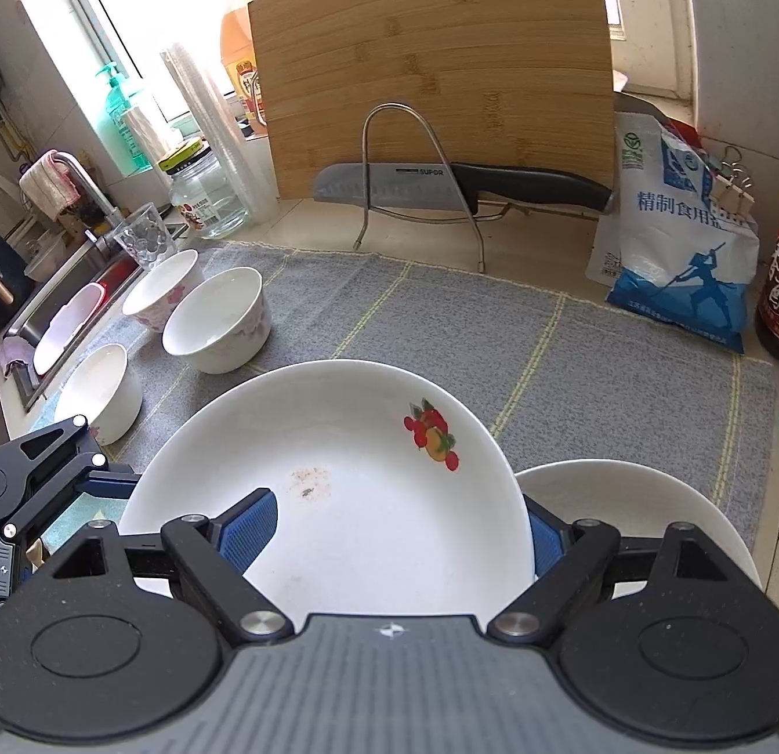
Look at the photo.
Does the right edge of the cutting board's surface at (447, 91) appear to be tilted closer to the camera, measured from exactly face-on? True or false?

True

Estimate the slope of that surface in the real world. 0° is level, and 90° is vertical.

71°

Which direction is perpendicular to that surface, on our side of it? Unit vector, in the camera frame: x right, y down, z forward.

x=-0.53, y=0.53, z=-0.66

